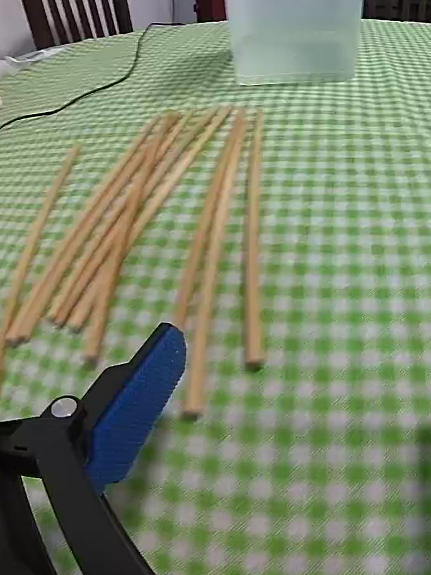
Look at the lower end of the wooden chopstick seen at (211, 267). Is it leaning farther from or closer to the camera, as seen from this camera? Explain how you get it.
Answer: Ends: lower (192, 417); upper (243, 118)
Axis, upper to lower (right, down, forward): [-0.12, 0.78, -0.62]
Result: Closer
